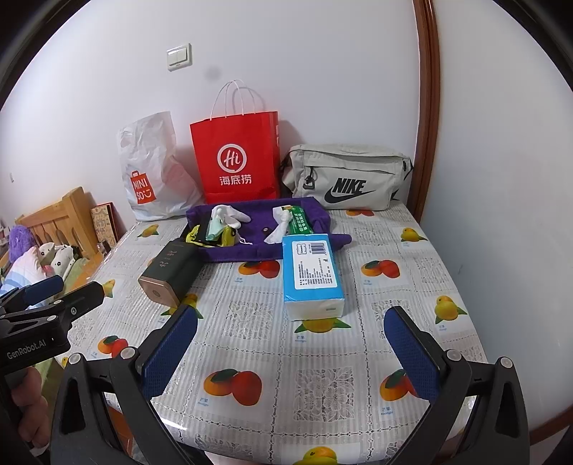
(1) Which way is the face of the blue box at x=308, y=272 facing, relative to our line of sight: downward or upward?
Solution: Up.
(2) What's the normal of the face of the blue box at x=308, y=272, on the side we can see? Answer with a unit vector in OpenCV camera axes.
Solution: x=-0.05, y=-0.80, z=-0.59
